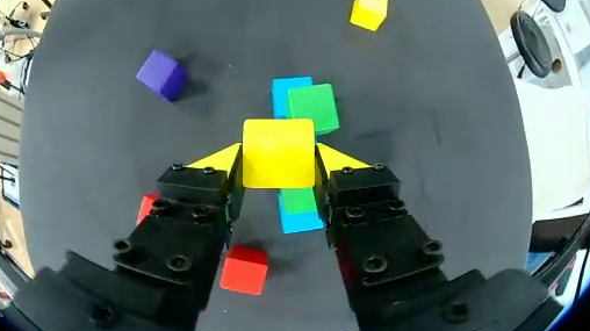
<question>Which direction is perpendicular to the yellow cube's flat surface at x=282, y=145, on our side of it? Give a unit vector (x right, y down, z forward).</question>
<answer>(0.11, -0.17, -0.98)</answer>
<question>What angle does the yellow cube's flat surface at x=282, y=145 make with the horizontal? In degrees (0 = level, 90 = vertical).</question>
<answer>9 degrees</answer>
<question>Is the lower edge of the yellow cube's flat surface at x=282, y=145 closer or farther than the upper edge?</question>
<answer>Closer</answer>
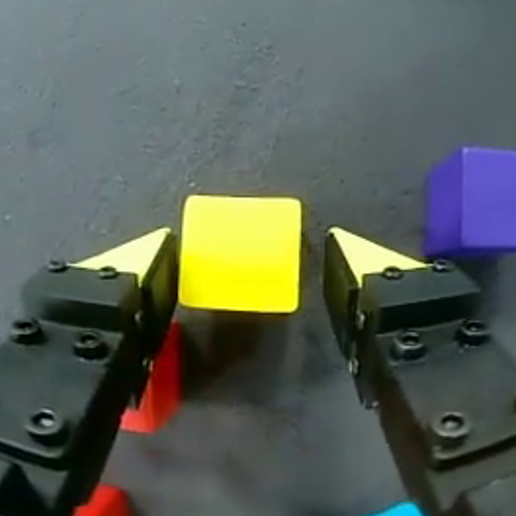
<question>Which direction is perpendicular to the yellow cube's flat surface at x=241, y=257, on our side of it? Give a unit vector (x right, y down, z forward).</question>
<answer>(-0.03, -0.01, -1.00)</answer>
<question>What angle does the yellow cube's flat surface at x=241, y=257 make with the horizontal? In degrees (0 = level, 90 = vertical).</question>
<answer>1 degree</answer>
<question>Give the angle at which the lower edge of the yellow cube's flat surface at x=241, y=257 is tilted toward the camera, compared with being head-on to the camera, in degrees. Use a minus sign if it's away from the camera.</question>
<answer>1</answer>
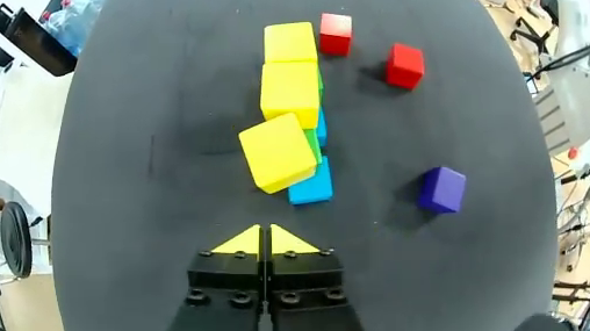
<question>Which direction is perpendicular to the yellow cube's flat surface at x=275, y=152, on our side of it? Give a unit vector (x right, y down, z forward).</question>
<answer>(-0.01, -0.19, -0.98)</answer>
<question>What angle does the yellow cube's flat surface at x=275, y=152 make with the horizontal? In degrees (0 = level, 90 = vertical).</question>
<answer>2 degrees</answer>
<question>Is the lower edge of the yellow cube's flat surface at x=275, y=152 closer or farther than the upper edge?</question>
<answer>Closer</answer>
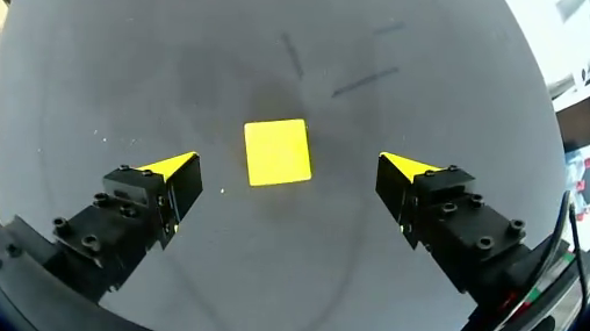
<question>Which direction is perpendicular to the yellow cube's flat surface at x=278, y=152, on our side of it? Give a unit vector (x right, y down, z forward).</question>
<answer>(0.11, 0.02, -0.99)</answer>
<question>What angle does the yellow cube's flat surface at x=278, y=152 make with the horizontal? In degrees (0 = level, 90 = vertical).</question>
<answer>2 degrees</answer>
